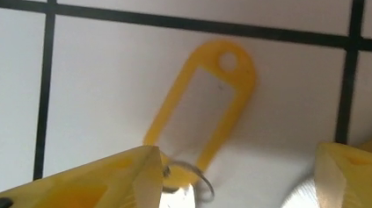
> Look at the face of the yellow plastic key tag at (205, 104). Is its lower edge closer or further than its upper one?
Further.
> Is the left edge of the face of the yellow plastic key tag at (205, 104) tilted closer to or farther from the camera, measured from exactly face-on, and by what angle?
17° farther.
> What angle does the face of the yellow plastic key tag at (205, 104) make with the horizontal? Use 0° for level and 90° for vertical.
2°.
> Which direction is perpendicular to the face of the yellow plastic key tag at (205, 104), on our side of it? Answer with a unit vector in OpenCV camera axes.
(-0.34, 0.21, -0.92)
